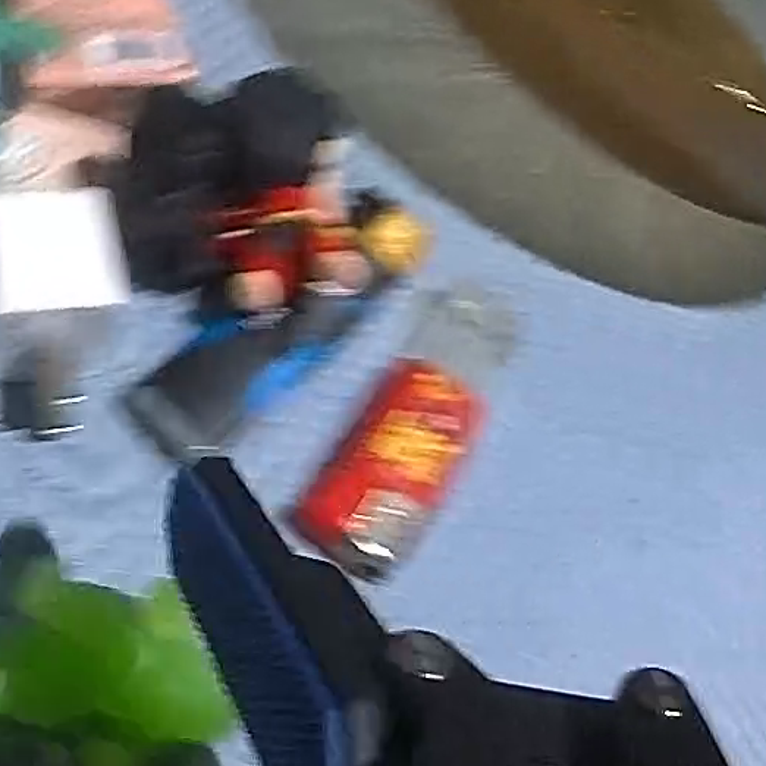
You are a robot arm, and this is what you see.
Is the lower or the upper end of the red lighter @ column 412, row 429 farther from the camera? The upper end
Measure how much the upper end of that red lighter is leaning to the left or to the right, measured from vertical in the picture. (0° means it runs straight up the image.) 27° to the right
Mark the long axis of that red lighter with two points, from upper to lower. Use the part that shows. column 477, row 288 and column 336, row 564
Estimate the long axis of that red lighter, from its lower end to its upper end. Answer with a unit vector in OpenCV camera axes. [0.34, -0.59, 0.73]
